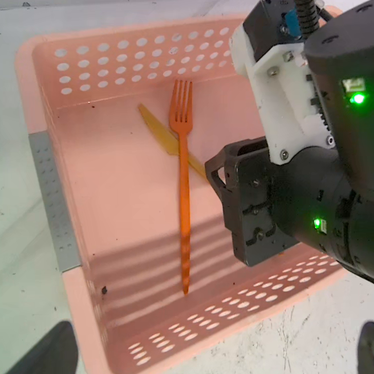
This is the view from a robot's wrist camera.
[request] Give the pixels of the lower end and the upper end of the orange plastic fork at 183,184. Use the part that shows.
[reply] 187,294 and 180,79
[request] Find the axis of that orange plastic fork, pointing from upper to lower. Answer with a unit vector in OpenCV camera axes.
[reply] x=0.04, y=0.97, z=-0.25
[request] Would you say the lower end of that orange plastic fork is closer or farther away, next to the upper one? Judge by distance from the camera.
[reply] closer
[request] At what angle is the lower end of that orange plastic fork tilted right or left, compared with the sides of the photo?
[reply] right by 2°
